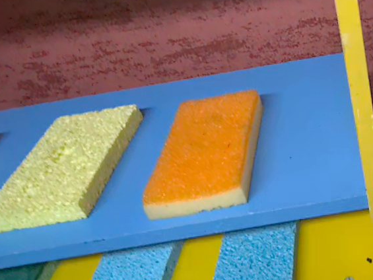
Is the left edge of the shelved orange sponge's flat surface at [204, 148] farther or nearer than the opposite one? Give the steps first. Normal (right, down, forward): x=-0.34, y=-0.78, z=-0.53
Result: farther
